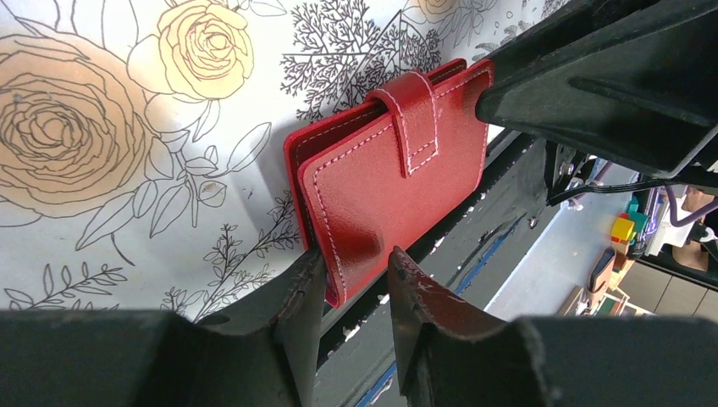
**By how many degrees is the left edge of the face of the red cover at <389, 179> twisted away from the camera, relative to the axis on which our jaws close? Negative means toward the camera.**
-44

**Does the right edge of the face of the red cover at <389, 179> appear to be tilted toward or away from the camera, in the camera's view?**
Away from the camera.

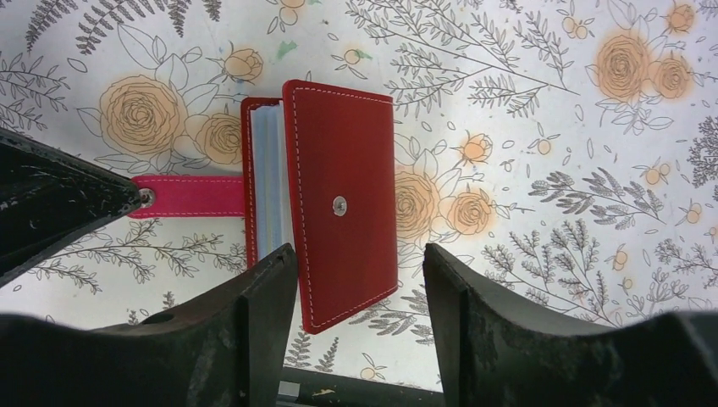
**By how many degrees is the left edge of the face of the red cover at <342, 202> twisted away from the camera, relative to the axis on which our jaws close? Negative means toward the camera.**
-46

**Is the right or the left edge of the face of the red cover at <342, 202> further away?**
The right edge.

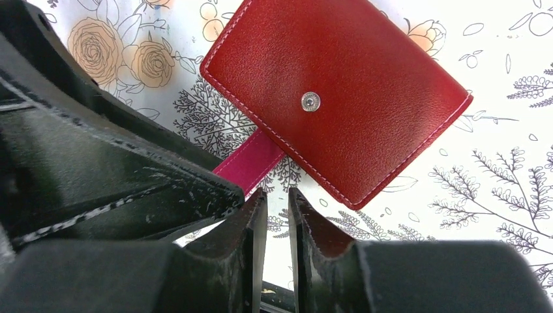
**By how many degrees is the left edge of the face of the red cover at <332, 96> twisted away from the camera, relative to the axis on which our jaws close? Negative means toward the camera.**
10

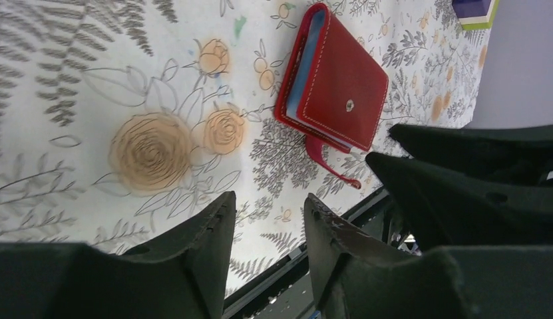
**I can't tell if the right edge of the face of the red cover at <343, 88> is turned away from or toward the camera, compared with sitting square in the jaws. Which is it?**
Away from the camera.

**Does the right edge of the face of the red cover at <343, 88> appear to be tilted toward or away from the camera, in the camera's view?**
Away from the camera.

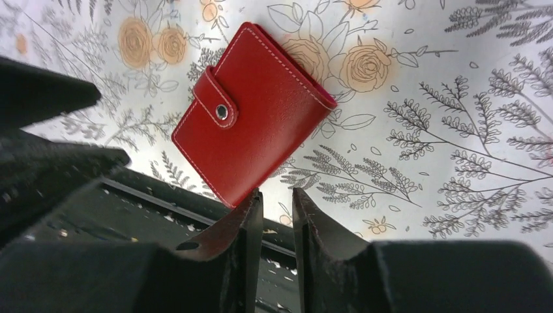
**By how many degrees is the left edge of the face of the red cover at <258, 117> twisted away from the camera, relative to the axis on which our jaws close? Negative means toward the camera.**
24

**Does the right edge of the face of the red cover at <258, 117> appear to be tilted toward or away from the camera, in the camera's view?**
Toward the camera.

